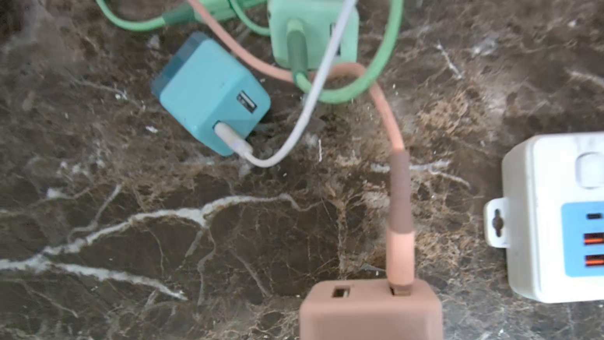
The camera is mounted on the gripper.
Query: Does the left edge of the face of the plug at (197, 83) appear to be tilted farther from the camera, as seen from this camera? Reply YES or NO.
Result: YES
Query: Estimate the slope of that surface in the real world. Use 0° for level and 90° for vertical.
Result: 3 degrees.
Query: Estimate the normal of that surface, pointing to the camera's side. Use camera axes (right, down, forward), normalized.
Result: x=-0.29, y=-0.23, z=-0.93
